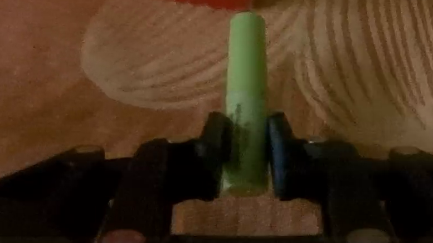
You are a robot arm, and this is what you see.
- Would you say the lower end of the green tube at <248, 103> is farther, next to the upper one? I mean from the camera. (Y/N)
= N
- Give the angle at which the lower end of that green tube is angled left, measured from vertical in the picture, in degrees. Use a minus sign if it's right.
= -1
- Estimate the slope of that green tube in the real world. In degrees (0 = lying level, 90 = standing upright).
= 8 deg
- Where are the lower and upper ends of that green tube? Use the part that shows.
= <250, 194> and <246, 12>
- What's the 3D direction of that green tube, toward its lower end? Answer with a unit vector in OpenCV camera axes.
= (-0.03, 0.84, -0.54)
